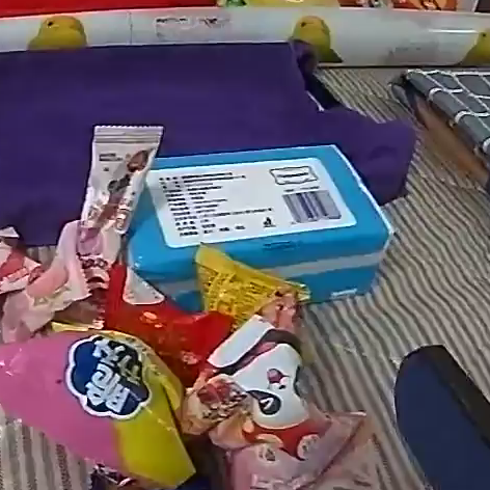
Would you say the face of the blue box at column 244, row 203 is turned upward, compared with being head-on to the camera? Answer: yes
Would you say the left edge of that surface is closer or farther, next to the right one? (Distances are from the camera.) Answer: closer
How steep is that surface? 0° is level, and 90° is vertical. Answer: 3°
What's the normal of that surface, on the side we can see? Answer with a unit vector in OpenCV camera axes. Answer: [0.17, -0.70, -0.70]
